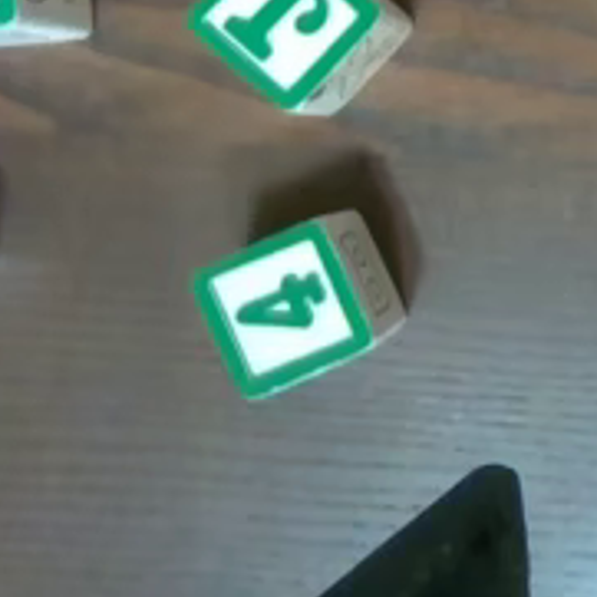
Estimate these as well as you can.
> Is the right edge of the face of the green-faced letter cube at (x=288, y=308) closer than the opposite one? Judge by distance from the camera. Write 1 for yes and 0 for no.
1
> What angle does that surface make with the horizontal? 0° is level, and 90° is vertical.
1°
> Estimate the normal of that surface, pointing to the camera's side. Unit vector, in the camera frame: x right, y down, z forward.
(-0.31, 0.13, -0.94)
